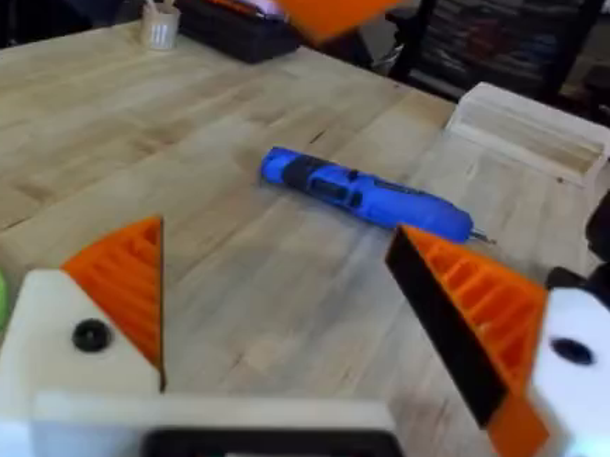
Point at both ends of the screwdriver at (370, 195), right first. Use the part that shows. (494, 237) and (263, 159)
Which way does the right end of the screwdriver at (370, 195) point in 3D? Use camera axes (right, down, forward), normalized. (0.93, 0.36, -0.07)
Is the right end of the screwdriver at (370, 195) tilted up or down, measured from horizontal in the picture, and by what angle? 19° down
